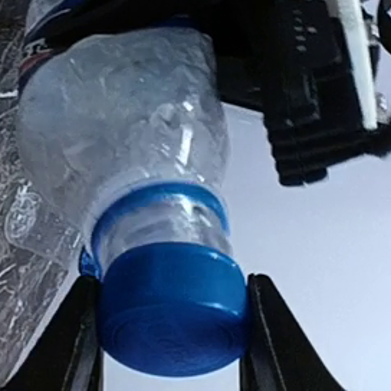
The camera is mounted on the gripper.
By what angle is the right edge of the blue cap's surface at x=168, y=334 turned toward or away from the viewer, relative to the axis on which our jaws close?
1° toward the viewer.
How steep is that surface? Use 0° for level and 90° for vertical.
71°.
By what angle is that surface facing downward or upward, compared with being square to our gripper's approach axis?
7° upward.
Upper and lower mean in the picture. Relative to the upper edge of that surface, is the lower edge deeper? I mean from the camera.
Yes.
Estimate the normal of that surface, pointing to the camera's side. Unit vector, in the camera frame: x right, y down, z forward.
x=0.01, y=0.58, z=-0.82
